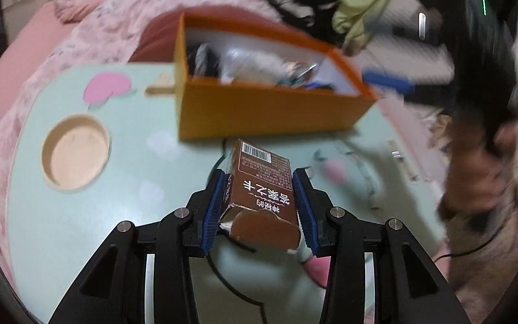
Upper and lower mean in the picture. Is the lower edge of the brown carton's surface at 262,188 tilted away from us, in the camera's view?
Nope.

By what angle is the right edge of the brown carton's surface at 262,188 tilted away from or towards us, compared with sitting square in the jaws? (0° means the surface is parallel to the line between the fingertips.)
Away from us by 23 degrees.

